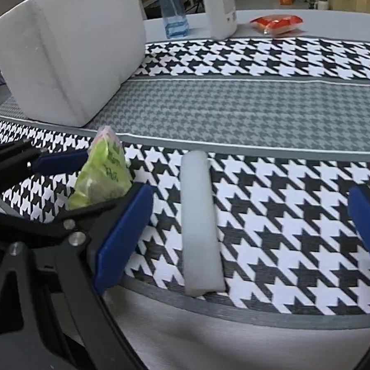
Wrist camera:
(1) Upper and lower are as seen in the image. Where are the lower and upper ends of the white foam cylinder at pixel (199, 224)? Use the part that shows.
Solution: (206, 296) and (195, 151)
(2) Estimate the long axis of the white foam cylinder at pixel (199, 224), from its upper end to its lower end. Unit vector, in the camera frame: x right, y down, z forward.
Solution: (0.00, 0.80, -0.59)
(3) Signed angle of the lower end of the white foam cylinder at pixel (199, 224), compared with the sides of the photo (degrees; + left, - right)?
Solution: -4
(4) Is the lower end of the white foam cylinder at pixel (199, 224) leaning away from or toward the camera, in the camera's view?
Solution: toward
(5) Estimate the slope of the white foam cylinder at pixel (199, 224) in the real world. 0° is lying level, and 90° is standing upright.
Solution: 0 degrees
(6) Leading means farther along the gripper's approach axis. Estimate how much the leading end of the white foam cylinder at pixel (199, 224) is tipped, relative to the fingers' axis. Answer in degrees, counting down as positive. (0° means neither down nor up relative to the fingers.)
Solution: -24
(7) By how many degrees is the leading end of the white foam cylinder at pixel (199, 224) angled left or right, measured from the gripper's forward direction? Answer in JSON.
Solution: {"direction": "left", "degrees": 11}
